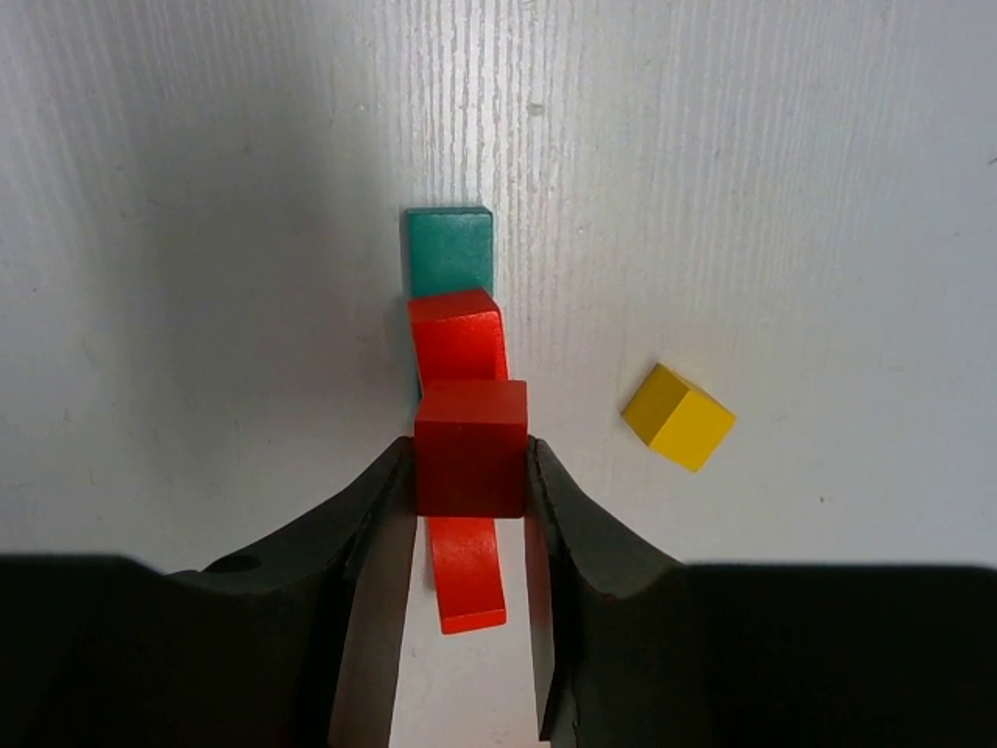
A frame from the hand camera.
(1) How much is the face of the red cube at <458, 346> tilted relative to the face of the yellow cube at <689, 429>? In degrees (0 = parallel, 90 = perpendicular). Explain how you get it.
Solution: Normal (right, down, forward): x=0.13, y=0.27, z=-0.95
Other normal: x=0.17, y=0.36, z=-0.92
Result: 6°
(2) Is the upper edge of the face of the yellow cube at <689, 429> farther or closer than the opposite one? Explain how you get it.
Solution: Normal (right, down, forward): x=0.17, y=0.36, z=-0.92
Result: Closer
